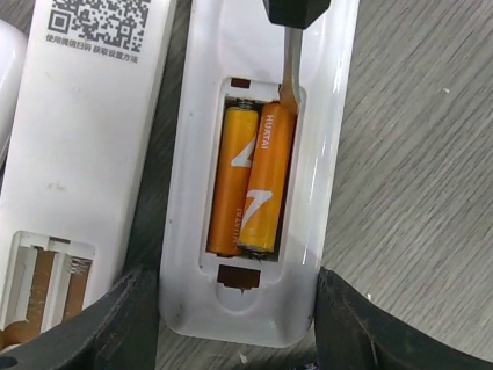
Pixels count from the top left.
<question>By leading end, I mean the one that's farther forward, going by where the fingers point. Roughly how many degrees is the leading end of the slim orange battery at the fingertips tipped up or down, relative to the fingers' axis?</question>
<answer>up by 44°</answer>
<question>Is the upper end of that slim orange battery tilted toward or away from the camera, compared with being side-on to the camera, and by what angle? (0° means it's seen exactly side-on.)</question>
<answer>away from the camera by 2°</answer>
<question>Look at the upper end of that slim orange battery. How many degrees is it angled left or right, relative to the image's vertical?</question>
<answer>right by 9°</answer>
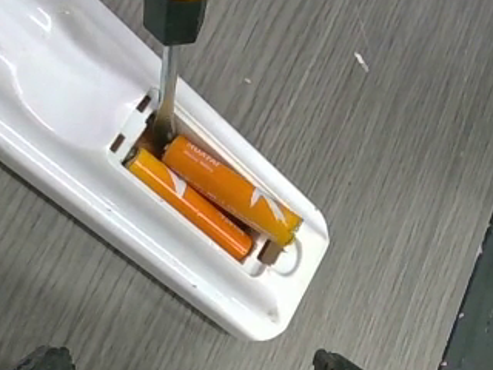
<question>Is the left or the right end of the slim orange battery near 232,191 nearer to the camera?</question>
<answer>the left end</answer>
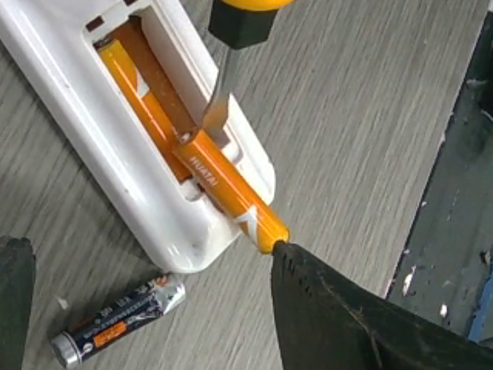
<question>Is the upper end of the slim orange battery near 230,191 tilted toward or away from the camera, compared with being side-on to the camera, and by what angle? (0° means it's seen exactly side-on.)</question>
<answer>toward the camera by 23°</answer>
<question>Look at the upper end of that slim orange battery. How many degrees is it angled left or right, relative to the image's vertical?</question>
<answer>left by 40°</answer>
